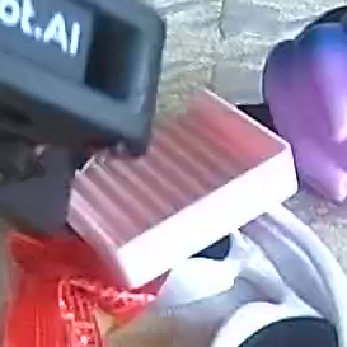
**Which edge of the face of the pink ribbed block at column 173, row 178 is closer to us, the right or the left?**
Right

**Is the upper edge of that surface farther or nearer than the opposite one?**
Farther

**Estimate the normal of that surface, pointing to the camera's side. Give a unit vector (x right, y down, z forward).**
x=-0.32, y=-0.79, z=-0.53

